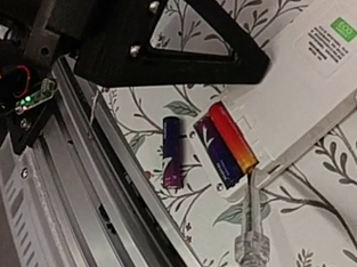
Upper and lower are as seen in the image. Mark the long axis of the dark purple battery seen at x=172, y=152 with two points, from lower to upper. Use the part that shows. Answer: x=173, y=189 and x=171, y=116
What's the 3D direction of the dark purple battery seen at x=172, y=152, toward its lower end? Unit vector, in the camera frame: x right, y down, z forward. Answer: x=0.02, y=0.92, z=-0.38
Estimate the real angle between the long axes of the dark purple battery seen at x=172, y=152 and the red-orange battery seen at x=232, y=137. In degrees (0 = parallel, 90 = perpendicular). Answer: 26 degrees
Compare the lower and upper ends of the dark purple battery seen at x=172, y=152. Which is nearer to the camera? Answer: Lower
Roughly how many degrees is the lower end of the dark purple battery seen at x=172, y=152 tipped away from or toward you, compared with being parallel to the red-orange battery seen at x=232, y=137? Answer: Away by 13 degrees
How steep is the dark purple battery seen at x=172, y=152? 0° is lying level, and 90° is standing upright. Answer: 0 degrees
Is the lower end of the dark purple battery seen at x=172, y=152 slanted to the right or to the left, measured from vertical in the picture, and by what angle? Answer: Right by 1 degree
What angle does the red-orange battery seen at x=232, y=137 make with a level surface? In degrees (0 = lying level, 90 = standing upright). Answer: 3 degrees
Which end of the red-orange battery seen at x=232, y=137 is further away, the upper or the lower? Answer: Upper
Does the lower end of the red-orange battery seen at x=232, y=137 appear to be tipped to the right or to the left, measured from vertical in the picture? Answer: Right
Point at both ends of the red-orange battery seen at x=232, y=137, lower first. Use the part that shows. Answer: x=252, y=169 and x=212, y=105
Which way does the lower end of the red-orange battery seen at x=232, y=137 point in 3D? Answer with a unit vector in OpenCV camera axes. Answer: x=0.38, y=0.73, z=-0.57
